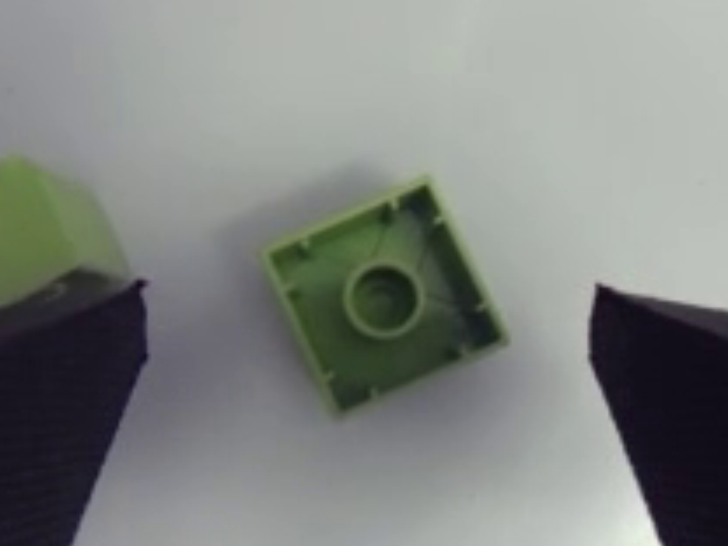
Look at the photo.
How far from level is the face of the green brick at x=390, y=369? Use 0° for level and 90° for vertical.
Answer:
8 degrees
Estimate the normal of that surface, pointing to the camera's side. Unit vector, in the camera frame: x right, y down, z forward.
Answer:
(0.02, -0.21, -0.98)
